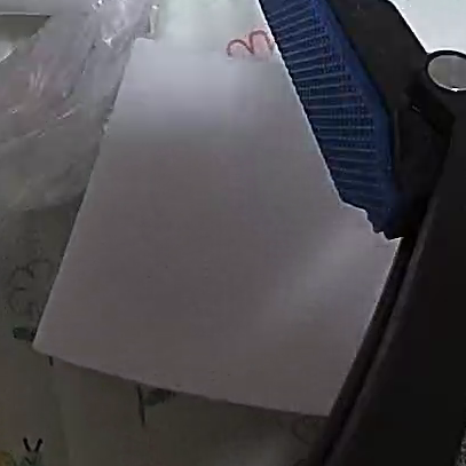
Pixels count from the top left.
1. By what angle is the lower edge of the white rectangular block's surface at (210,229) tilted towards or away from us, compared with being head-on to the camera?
Away from us by 6°
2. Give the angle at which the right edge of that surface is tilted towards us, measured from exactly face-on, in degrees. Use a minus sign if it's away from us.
3
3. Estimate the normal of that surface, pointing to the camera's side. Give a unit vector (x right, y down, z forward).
[-0.01, 0.11, -0.99]
